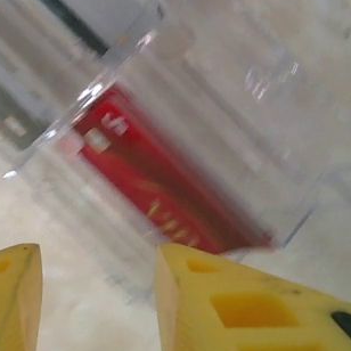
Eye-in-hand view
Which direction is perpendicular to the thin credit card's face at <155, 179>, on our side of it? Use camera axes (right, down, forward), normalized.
[-0.44, 0.65, -0.62]
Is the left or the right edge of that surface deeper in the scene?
left
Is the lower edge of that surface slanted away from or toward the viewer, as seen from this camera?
away
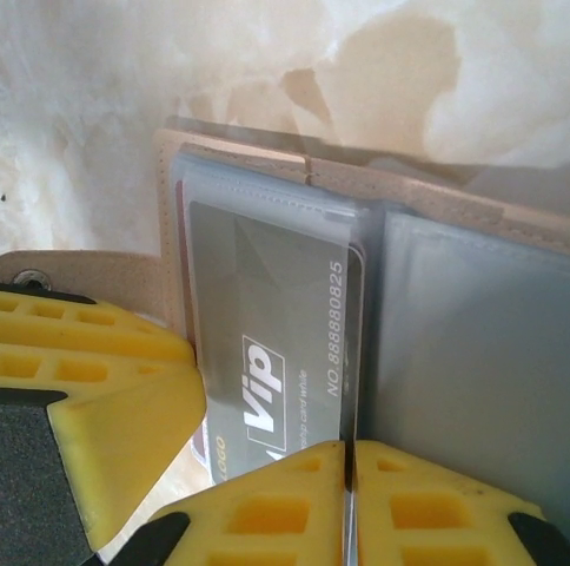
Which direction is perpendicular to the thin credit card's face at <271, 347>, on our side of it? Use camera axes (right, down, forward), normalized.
[-0.74, 0.22, -0.64]
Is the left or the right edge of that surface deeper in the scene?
left
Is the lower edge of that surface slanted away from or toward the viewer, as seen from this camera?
away
